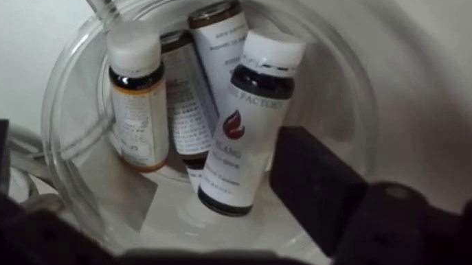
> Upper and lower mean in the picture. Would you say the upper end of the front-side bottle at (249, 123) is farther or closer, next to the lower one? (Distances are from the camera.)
Closer
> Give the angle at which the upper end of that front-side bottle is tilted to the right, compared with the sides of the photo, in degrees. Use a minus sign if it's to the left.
18
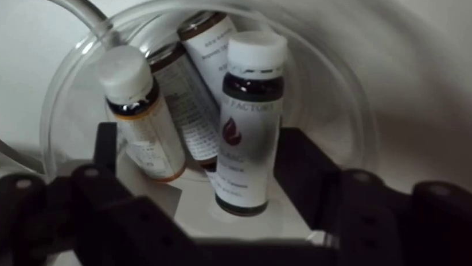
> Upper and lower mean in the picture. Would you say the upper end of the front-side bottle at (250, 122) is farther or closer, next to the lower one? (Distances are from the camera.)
Closer
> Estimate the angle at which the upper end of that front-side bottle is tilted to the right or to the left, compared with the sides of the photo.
6° right
